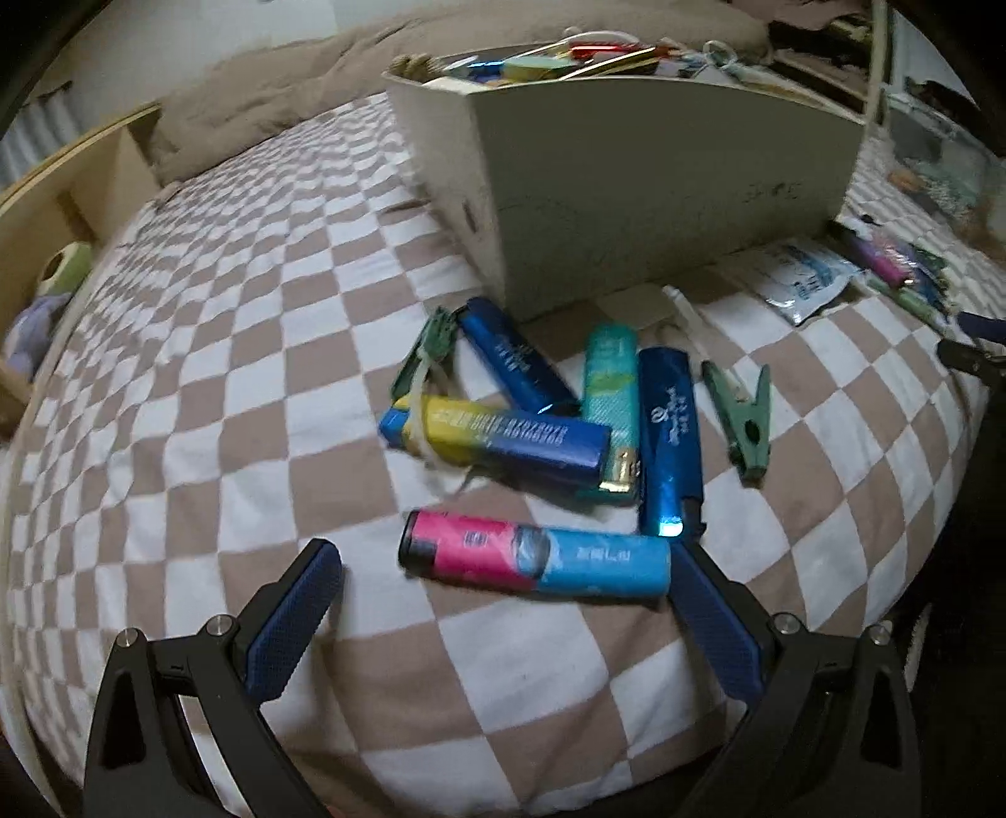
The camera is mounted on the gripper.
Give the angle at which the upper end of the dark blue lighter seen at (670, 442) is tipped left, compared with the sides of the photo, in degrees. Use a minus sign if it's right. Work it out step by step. Ends: upper (665, 346); lower (667, 539)
Result: 1
